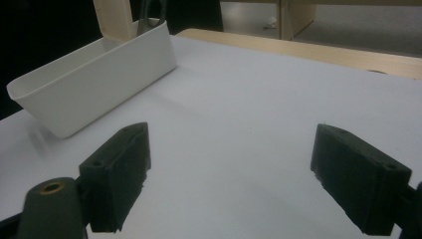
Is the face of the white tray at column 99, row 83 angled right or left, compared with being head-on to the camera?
right

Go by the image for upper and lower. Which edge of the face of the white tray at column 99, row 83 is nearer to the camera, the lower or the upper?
the upper edge

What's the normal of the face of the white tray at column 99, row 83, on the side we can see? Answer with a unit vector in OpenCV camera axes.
(0.69, 0.38, -0.61)

